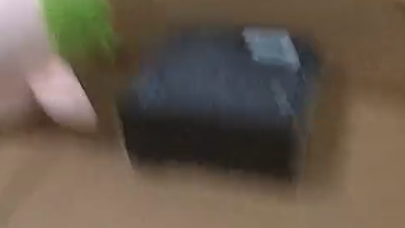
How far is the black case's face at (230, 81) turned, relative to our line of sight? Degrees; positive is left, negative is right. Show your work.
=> Normal (right, down, forward): [-0.09, -0.81, -0.58]
Result: 6
